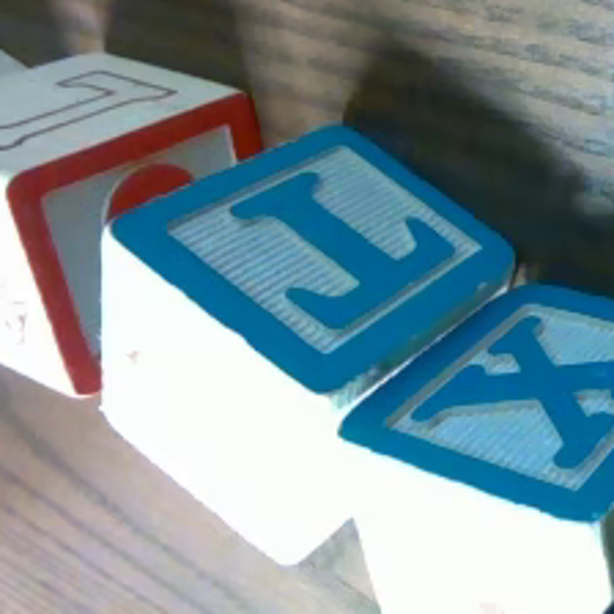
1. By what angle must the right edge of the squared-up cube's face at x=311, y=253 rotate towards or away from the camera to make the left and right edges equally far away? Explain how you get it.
Normal (right, down, forward): [0.01, -0.65, -0.76]
Result: Turn it towards the camera by 2°
